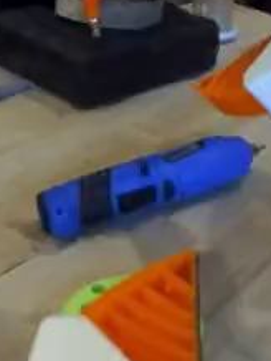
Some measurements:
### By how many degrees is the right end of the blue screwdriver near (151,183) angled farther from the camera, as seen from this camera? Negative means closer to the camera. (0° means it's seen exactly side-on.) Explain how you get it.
Ends: right (261,147); left (40,220)
Axis, left to right (right, down, forward): x=0.86, y=-0.28, z=0.42
Result: 27

